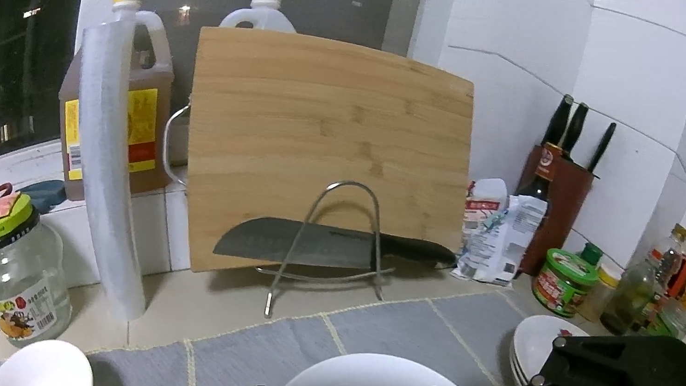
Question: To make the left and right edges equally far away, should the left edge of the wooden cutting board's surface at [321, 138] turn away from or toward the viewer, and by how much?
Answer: turn it 23 degrees away from the viewer

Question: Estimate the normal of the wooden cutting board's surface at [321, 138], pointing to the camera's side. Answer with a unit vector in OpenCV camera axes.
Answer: [0.45, 0.06, -0.89]

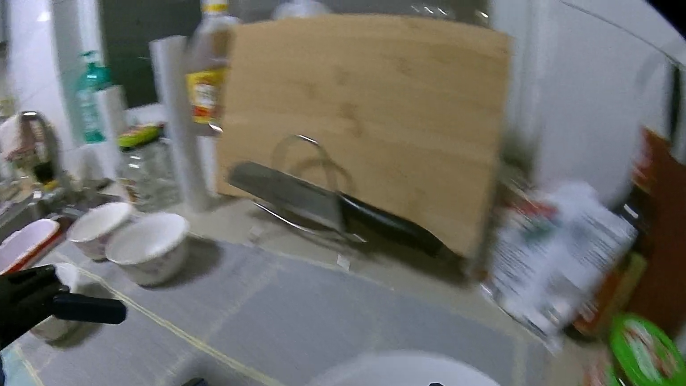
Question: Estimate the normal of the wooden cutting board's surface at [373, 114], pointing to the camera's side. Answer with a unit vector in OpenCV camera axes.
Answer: [-0.39, 0.07, -0.92]

